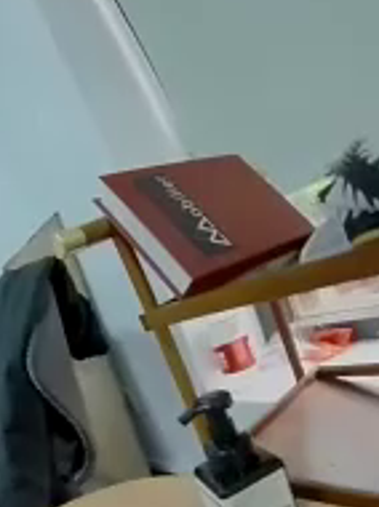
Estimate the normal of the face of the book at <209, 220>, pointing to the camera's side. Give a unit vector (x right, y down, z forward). x=0.37, y=-0.69, z=-0.62
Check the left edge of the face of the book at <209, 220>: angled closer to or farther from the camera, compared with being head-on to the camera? closer to the camera
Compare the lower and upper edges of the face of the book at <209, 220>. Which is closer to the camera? the lower edge
